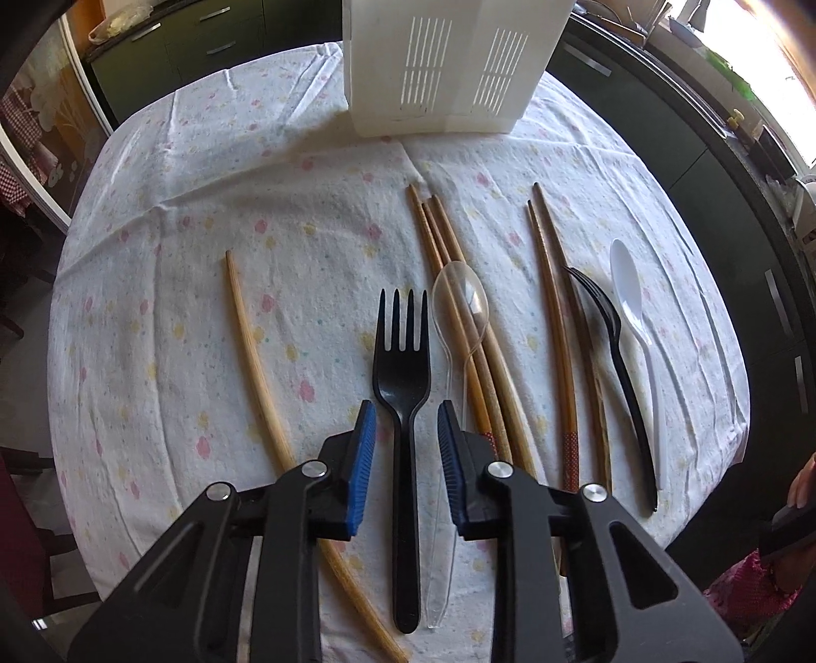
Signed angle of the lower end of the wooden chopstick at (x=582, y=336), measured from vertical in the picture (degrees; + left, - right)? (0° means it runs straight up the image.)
-13
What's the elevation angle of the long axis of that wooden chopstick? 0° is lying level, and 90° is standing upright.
0°.
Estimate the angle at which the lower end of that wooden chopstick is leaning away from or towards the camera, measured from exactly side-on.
15° towards the camera.
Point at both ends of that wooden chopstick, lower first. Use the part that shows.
(x=605, y=494) and (x=531, y=184)
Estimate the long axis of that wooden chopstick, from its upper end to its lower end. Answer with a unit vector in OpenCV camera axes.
(0.10, 0.94, -0.31)
